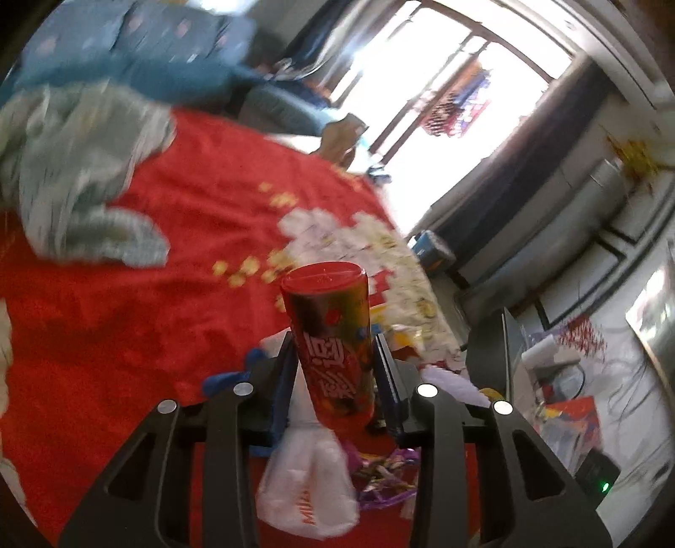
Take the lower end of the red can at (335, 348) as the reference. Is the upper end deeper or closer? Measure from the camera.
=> Closer.
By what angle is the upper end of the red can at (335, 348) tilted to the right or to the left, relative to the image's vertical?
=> 8 degrees to the left.
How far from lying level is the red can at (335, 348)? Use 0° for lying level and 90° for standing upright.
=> 42 degrees.
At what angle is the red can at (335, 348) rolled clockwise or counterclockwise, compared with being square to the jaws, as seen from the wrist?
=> 7 degrees counterclockwise.
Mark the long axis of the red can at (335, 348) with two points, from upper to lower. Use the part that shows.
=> (323, 262) and (347, 433)
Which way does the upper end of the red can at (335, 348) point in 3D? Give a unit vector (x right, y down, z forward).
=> [-0.11, -0.96, -0.25]
